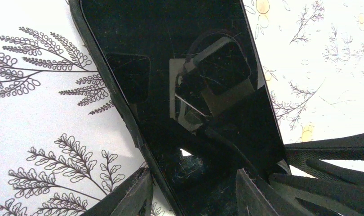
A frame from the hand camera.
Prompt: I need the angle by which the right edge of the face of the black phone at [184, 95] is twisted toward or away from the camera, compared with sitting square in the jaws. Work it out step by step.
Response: Normal (right, down, forward): (0.36, 0.10, -0.93)
Line between the fingertips: (1.00, -0.01, -0.07)
Result: away by 25 degrees

